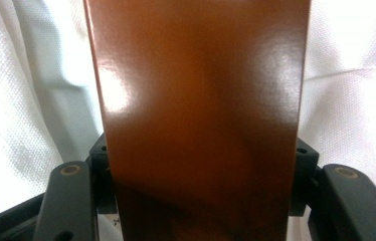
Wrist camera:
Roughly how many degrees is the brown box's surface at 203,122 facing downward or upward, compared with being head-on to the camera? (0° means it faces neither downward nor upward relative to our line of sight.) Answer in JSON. {"direction": "down", "degrees": 19}
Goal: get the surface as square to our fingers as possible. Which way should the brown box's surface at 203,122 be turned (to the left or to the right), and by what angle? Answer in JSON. {"turn": "right", "degrees": 4}
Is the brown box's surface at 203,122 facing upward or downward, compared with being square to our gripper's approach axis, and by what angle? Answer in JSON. {"direction": "none", "degrees": 0}
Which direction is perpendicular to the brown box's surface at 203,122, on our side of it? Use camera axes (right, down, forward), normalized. [0.01, 0.31, -0.95]
